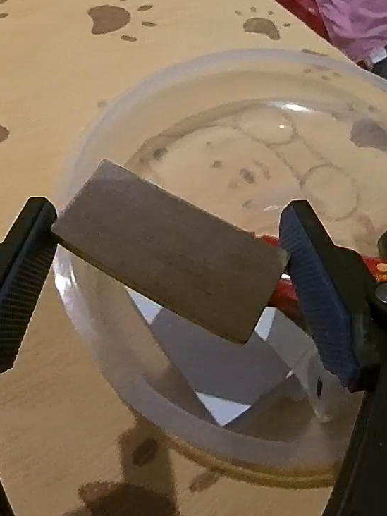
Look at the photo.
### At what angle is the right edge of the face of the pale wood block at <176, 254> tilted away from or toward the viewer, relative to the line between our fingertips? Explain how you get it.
Normal (right, down, forward): [0.01, -0.33, -0.94]
Line between the fingertips: [1.00, -0.01, 0.08]
Result: Toward by 3°.

